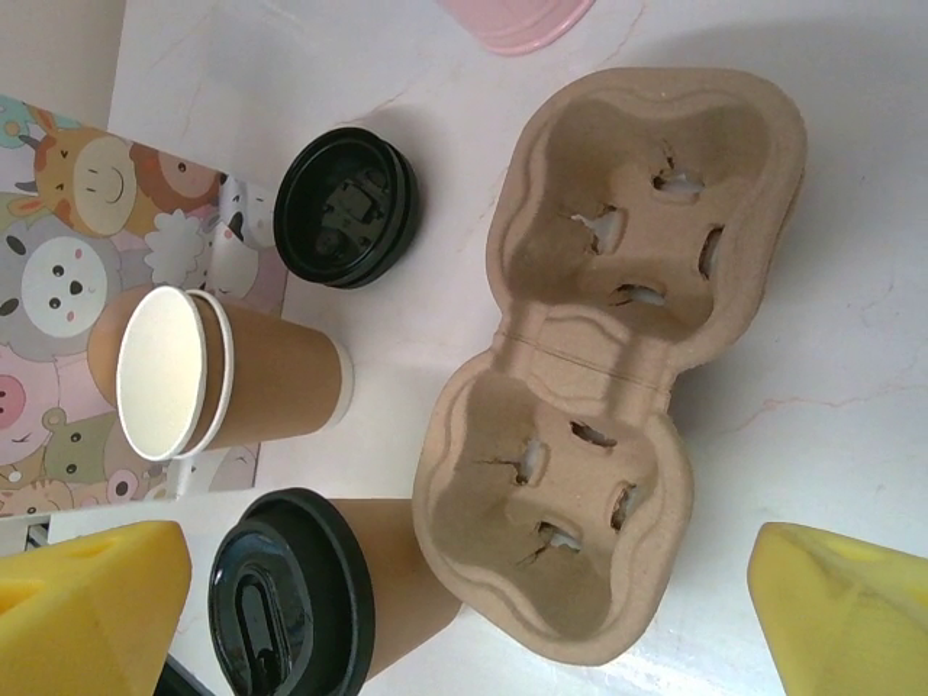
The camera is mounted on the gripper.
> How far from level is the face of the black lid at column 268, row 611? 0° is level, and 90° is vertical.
2°
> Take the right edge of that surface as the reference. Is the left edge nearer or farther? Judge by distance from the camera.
farther
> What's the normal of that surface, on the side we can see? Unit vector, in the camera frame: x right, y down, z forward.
[-0.59, -0.13, -0.80]
